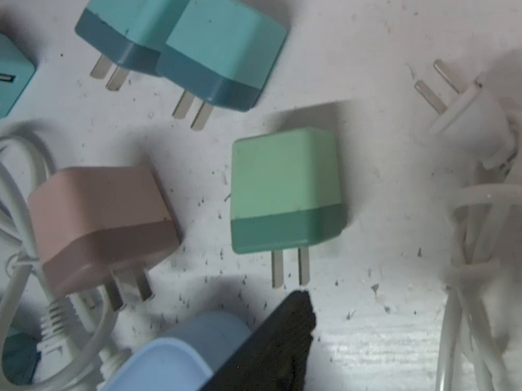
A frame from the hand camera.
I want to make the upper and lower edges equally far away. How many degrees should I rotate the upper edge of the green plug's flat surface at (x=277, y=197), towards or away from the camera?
Turn it away from the camera by 2°.
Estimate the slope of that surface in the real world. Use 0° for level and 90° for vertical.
2°.
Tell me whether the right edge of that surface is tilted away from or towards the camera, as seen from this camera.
Towards.
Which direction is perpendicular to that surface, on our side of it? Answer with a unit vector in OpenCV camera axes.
(-0.60, 0.03, -0.80)
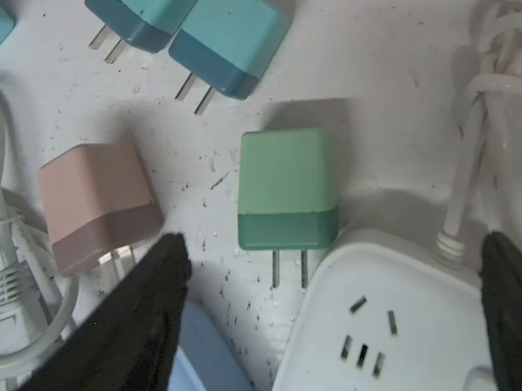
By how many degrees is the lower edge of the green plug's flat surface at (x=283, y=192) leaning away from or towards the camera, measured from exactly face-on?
Away by 6°.
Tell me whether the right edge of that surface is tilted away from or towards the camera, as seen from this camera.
Towards.
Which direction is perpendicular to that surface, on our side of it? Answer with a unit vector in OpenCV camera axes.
(-0.29, 0.10, -0.95)
